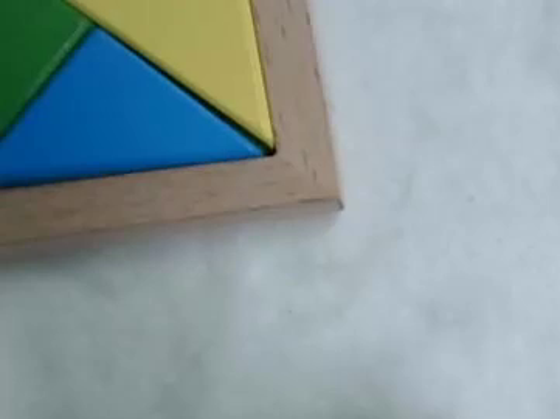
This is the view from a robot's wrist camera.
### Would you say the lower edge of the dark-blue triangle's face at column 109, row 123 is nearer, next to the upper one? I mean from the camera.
Yes.

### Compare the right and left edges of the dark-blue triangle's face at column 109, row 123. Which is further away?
The left edge.

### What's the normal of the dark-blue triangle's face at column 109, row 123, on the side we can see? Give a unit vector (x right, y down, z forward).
(-0.24, -0.22, -0.94)

